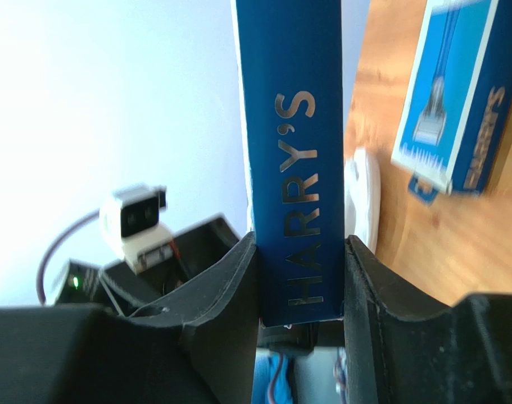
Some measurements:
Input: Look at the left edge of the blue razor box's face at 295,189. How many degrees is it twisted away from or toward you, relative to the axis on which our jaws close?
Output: toward me by 5°
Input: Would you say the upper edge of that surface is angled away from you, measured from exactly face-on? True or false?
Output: false
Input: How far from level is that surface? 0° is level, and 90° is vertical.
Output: 84°
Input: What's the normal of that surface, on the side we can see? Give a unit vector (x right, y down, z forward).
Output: x=-0.05, y=0.26, z=-0.96
